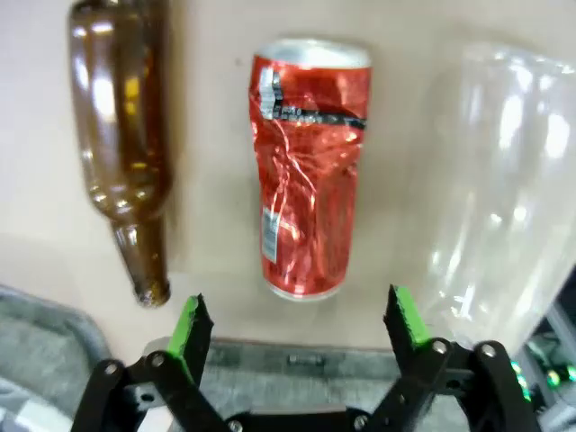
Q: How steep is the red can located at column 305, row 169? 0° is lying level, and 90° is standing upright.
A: 1°
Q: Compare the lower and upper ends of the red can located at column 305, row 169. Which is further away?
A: lower
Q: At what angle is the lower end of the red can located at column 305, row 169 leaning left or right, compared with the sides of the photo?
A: 0°
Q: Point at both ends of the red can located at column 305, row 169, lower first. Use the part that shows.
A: column 304, row 299 and column 304, row 39
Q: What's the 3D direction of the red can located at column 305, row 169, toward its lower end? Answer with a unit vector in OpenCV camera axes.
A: [0.02, 0.87, 0.49]
